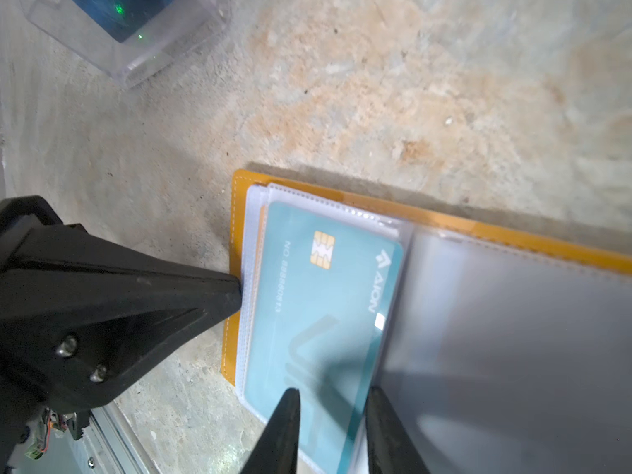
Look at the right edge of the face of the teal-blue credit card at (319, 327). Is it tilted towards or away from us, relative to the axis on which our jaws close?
towards us

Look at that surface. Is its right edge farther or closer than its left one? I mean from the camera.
closer

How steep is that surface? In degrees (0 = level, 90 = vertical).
1°

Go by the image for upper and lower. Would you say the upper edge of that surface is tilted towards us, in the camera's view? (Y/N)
Y

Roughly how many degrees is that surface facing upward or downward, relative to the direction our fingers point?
19° upward

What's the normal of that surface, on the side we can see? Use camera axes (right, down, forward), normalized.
x=-0.59, y=0.09, z=-0.81

